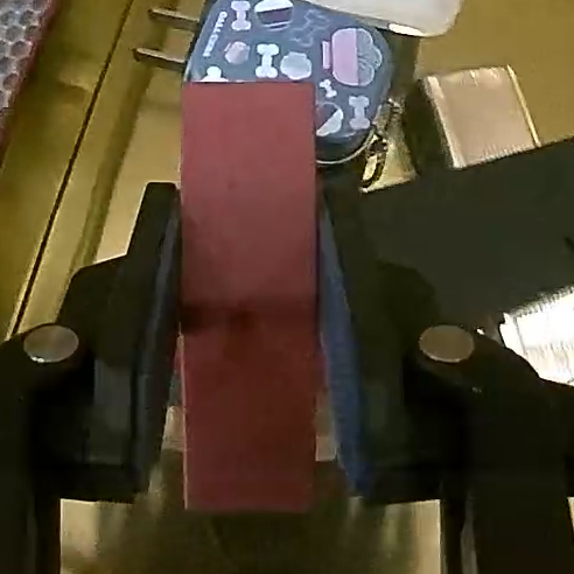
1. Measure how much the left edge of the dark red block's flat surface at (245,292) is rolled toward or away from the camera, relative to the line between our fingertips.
0 degrees
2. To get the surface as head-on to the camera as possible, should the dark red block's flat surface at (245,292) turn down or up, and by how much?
turn it up by 6 degrees
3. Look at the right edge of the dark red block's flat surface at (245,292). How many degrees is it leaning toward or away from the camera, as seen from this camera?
0 degrees
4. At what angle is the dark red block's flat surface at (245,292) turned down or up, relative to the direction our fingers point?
up by 32 degrees
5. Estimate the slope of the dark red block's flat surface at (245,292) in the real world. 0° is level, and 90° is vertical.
20 degrees
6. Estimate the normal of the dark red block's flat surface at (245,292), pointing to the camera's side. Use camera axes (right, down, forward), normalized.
[0.07, 0.10, -0.99]
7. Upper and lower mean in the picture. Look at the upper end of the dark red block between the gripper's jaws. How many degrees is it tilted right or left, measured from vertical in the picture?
left by 2 degrees
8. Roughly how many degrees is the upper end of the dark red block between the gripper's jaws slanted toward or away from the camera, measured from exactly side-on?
toward by 7 degrees
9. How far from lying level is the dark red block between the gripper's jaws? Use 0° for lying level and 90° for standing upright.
20 degrees
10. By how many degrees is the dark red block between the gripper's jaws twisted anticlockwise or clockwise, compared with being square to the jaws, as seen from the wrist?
anticlockwise by 2 degrees
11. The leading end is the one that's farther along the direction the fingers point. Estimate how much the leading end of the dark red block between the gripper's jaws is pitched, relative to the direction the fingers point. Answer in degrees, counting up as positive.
58
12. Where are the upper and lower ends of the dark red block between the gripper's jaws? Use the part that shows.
(244,82) and (256,512)
